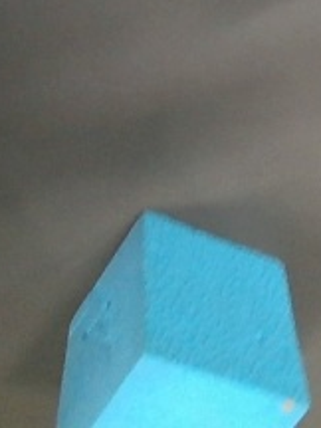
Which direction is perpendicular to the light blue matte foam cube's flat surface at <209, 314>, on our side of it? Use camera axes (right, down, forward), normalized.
(0.46, -0.66, -0.59)
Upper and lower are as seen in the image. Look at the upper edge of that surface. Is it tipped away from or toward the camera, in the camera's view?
away
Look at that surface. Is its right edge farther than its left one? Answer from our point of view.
yep
